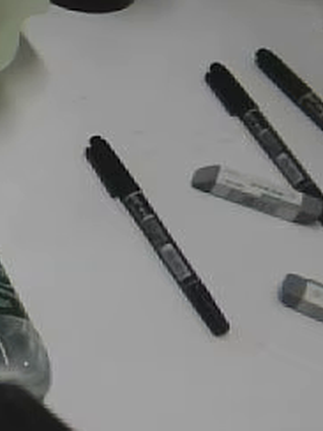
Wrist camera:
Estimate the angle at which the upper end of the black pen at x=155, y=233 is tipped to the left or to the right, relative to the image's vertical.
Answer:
Left by 35°
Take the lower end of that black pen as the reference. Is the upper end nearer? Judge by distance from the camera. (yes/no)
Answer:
No
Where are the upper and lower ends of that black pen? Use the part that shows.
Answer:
x=89, y=139 and x=224, y=333
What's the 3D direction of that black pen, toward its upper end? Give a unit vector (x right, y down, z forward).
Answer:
(-0.46, -0.72, 0.51)
